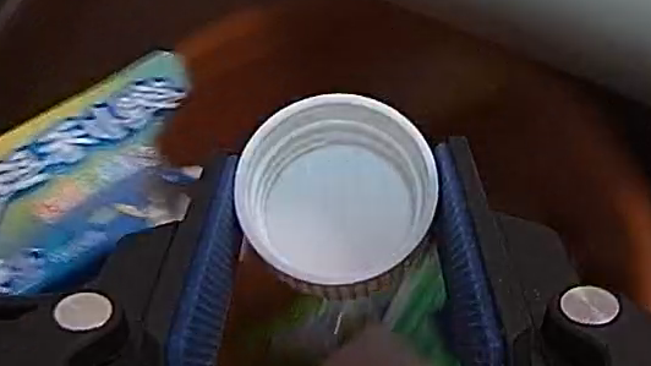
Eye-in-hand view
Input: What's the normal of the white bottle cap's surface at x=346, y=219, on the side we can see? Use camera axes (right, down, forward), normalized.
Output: [-0.18, -0.18, -0.97]
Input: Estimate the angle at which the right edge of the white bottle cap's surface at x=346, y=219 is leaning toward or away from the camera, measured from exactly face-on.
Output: 9 deg toward
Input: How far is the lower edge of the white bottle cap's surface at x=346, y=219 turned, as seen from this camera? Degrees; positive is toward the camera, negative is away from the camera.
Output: 8
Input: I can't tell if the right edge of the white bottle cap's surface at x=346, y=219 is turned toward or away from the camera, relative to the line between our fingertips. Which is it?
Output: toward
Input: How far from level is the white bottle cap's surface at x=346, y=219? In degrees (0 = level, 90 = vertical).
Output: 11 deg
